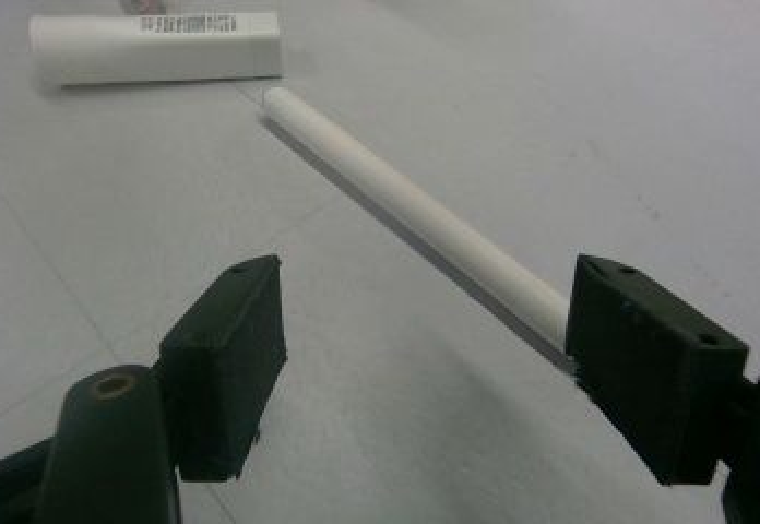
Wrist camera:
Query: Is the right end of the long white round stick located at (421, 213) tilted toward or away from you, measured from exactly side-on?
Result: toward
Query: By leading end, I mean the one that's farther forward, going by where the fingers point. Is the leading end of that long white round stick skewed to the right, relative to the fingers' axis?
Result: nope
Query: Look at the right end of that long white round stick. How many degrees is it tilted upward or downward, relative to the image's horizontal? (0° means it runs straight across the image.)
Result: down by 38°
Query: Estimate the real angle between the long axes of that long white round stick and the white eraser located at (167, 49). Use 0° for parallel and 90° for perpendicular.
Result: 58°
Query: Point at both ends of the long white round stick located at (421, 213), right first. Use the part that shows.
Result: (575, 335) and (267, 92)
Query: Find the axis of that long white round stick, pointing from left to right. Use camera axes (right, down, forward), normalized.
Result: (0.70, 0.61, -0.37)
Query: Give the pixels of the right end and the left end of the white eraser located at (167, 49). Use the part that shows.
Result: (280, 47) and (34, 52)
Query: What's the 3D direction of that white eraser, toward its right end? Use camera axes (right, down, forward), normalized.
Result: (0.97, -0.11, 0.21)
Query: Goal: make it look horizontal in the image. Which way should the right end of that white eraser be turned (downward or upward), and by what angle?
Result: turn it down by 1°
